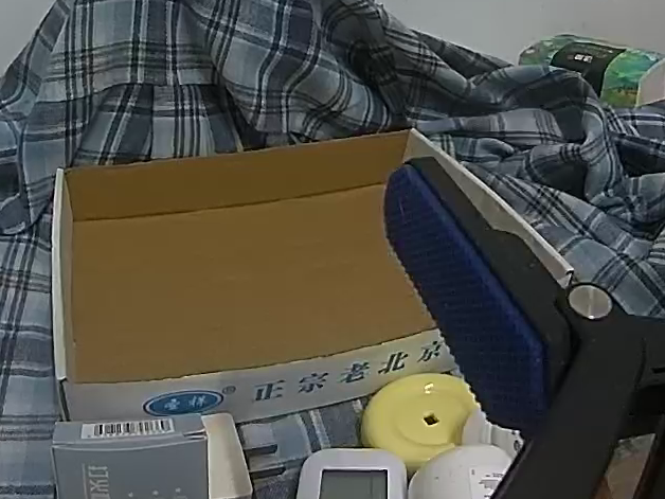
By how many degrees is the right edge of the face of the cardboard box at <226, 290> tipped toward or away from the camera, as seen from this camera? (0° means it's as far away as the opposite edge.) 3 deg away
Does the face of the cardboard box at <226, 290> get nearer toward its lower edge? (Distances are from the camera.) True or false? true
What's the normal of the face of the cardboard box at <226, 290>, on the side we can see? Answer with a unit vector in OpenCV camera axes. x=0.10, y=-0.80, z=-0.59
